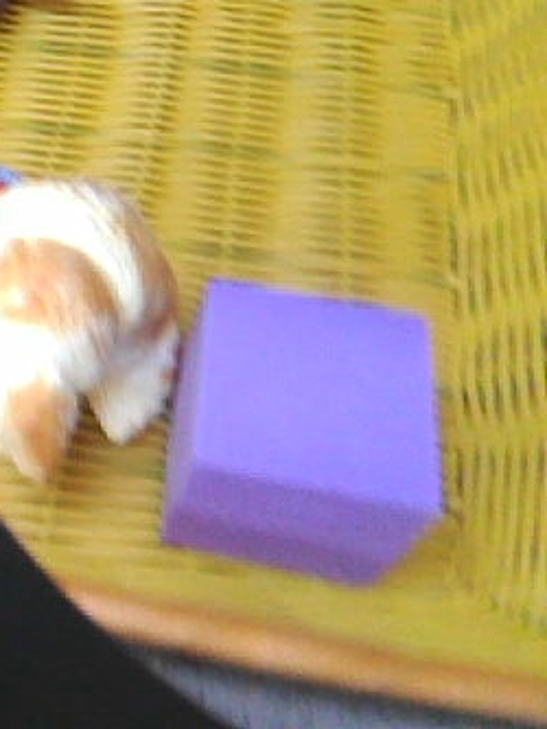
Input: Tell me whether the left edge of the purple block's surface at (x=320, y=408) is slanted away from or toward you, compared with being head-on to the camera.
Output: toward
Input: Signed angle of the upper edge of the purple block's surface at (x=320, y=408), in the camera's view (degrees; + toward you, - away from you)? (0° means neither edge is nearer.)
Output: -28
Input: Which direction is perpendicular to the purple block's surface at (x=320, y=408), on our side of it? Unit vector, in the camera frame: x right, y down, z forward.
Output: (0.25, -0.49, -0.84)
